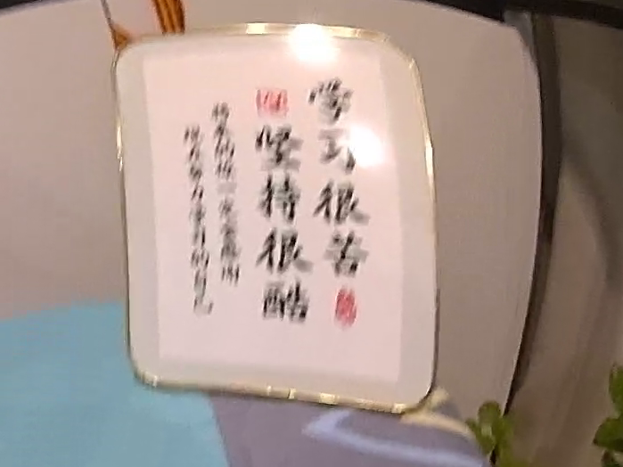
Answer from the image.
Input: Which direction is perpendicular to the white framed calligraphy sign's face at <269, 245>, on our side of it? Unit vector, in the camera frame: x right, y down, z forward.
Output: (0.00, -0.16, -0.99)
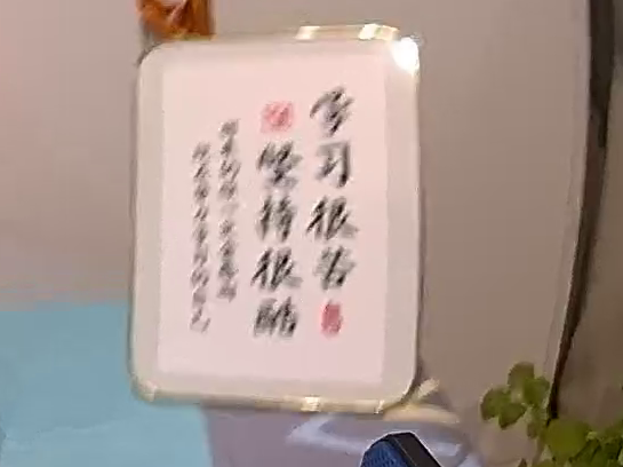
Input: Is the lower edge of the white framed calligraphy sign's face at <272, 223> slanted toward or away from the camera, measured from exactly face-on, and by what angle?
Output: 3° toward.
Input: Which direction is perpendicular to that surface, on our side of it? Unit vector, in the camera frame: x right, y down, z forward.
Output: (-0.07, -0.04, -1.00)
